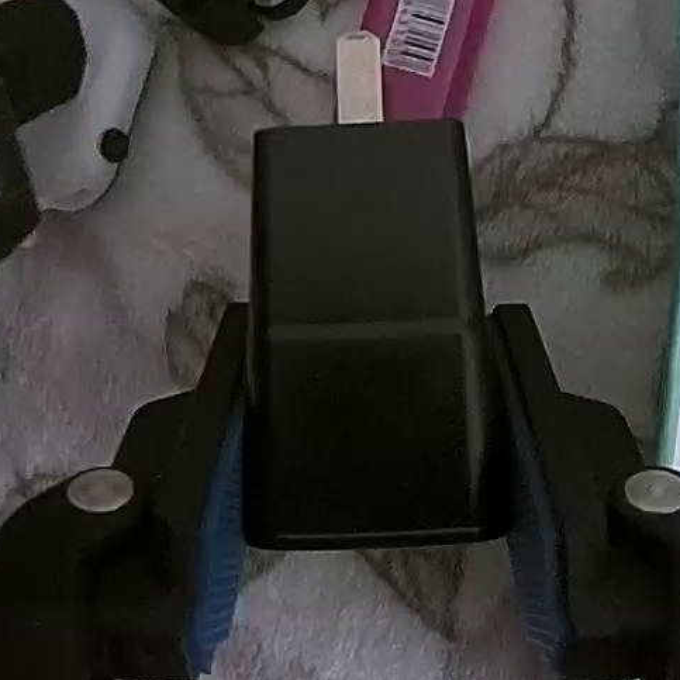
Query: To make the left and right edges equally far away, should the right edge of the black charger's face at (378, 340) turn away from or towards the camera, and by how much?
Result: Turn it 2 deg away from the camera
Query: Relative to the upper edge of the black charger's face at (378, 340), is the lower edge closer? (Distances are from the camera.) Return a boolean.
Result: True
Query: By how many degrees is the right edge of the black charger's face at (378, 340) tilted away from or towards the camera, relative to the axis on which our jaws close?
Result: 3 deg towards
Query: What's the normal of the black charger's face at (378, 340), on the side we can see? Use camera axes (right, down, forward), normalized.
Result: (-0.07, -0.18, -0.98)
